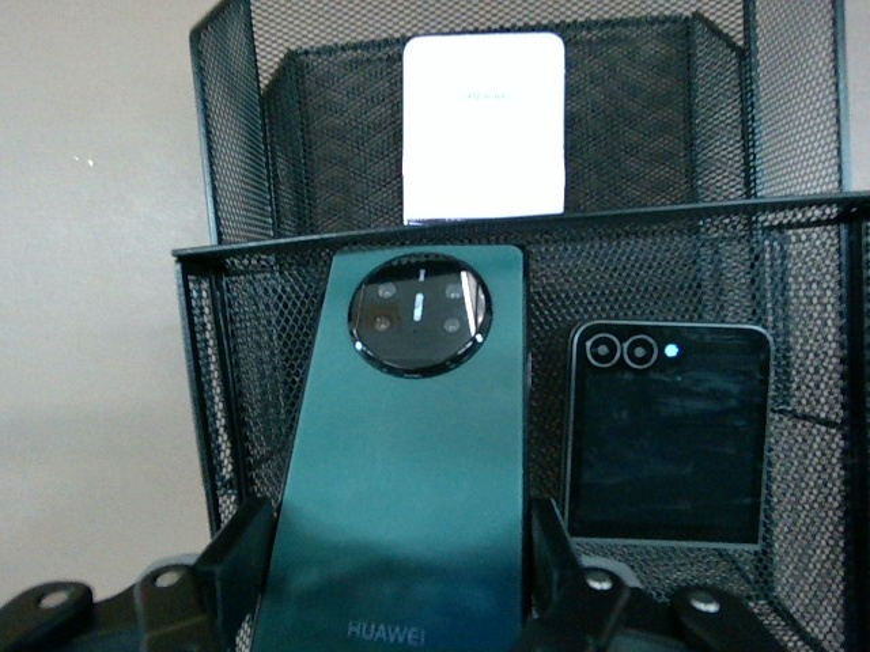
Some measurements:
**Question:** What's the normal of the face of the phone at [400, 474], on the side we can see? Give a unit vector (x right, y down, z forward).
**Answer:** (-0.12, -0.38, -0.92)

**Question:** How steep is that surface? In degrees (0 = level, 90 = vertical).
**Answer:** 27 degrees

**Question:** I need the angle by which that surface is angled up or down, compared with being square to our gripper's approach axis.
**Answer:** 29 degrees up

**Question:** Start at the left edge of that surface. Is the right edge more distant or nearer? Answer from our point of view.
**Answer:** nearer

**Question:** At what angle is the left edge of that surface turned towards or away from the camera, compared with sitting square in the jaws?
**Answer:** 6 degrees away

